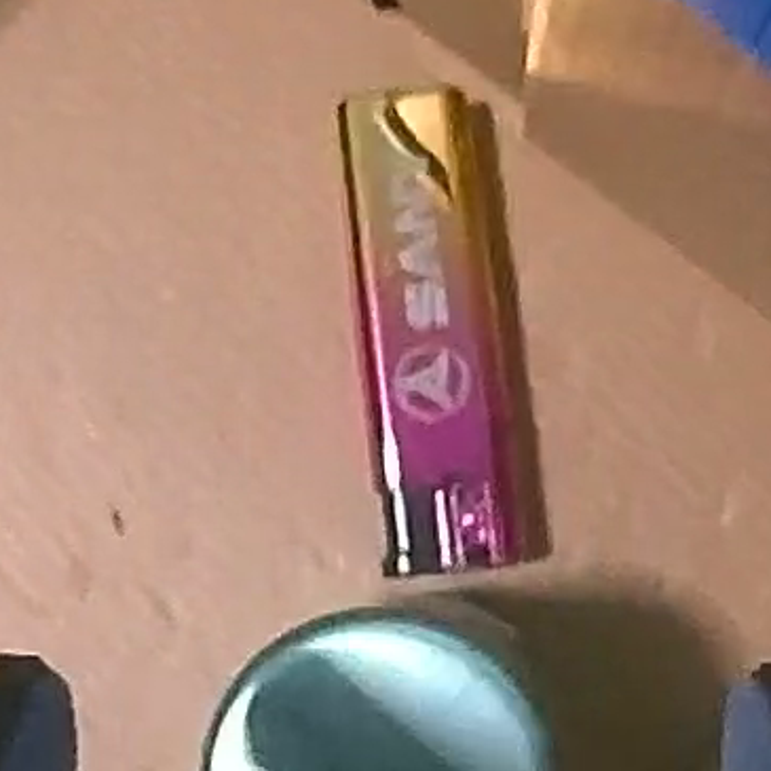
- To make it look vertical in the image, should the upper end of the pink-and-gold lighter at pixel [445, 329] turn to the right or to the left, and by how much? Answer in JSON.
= {"turn": "right", "degrees": 7}
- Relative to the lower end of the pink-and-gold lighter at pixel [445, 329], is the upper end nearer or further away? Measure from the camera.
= further away
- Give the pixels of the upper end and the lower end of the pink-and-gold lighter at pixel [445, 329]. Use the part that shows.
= [416, 86] and [472, 572]
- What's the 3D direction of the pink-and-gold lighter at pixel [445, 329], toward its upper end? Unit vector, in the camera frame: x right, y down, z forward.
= x=-0.10, y=-0.98, z=0.16
